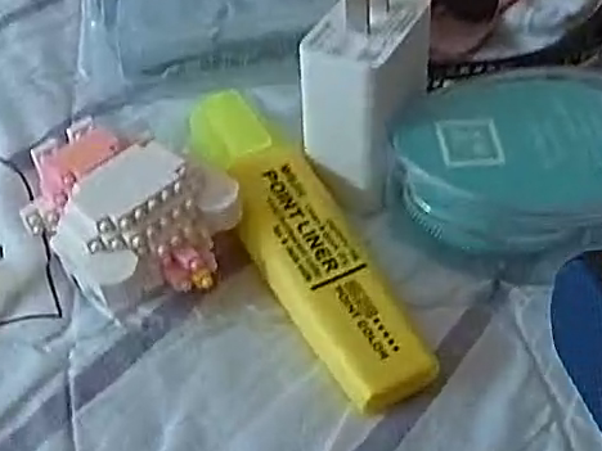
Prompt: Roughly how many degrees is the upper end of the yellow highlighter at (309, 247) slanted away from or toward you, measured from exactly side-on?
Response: away by 32 degrees

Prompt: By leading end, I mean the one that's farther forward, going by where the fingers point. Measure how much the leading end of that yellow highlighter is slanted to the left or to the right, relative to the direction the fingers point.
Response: left by 23 degrees

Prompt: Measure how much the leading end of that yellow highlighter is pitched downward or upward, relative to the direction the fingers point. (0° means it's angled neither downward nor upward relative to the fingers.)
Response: up by 23 degrees

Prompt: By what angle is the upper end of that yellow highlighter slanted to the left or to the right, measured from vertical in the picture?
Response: left by 31 degrees

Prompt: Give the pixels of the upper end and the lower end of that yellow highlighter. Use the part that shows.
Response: (217, 91) and (402, 401)

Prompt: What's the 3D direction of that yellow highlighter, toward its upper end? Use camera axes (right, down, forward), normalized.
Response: x=-0.44, y=-0.73, z=0.52

